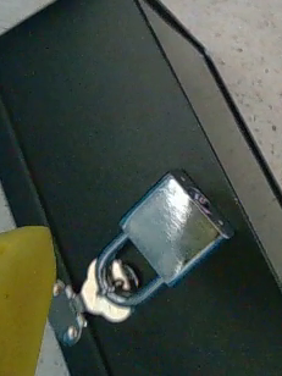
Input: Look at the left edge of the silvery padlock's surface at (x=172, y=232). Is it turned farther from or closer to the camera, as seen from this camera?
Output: Farther.
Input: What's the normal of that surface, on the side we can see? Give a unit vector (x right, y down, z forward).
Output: [-0.37, 0.05, -0.93]
